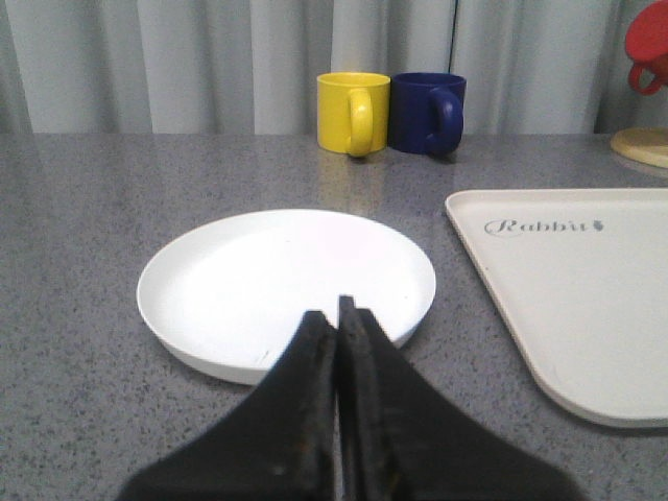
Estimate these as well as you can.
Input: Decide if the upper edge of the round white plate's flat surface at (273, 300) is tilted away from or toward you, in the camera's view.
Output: Away from me
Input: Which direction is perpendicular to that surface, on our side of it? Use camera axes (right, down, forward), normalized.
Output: x=0.04, y=-0.87, z=-0.49
